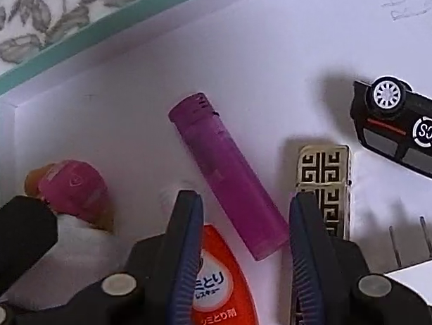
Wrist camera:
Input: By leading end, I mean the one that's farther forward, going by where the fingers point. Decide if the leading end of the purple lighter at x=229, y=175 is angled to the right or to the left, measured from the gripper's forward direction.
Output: left
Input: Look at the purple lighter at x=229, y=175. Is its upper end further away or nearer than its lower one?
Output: further away
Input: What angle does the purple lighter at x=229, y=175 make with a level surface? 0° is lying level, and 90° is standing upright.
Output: 1 deg
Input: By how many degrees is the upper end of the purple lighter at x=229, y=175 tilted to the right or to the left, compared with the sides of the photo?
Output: left by 31 deg
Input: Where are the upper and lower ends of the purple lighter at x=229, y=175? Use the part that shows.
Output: x=183, y=99 and x=276, y=251
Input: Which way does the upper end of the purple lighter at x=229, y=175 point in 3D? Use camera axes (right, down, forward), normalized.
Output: (-0.47, -0.79, 0.38)
